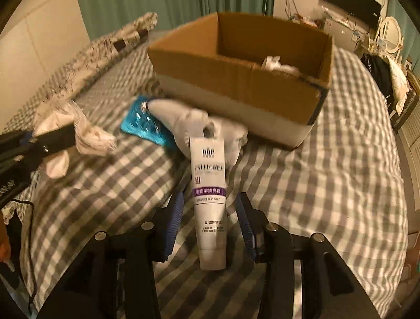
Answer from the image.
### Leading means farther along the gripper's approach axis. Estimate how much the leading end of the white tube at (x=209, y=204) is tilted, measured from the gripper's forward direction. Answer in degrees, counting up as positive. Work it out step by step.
Ends: upper (x=206, y=137); lower (x=213, y=270)
Axis, lower to upper (right, down, forward): [-0.05, -0.92, 0.39]
Fingers: [0.00, -0.29, 0.96]
Result: 50

